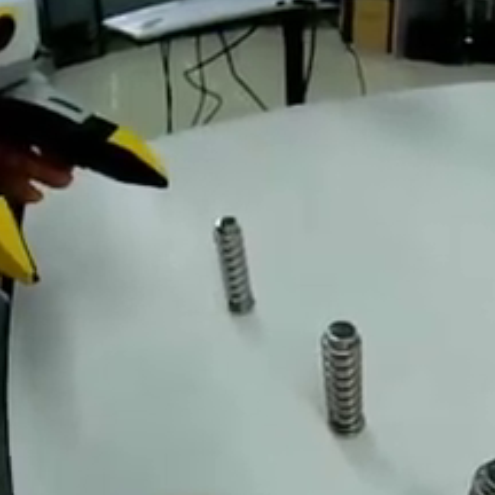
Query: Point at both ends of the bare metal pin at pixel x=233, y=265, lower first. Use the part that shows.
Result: x=242, y=313 and x=225, y=216
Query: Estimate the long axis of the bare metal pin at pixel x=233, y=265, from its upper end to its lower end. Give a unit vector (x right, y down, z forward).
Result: (0.13, 0.84, 0.53)
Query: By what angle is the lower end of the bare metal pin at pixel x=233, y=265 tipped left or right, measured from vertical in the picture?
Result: 10° right
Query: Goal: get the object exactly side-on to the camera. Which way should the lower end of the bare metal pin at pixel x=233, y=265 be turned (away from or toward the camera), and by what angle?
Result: turn it 34° toward the camera
